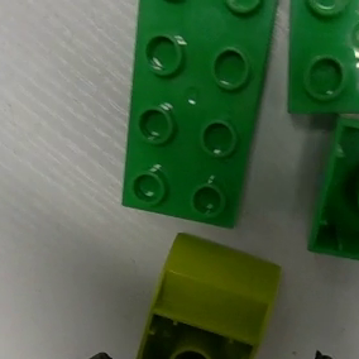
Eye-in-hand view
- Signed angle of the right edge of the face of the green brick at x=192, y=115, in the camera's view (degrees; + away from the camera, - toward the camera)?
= -11
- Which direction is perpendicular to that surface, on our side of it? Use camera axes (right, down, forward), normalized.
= [-0.22, 0.22, -0.95]
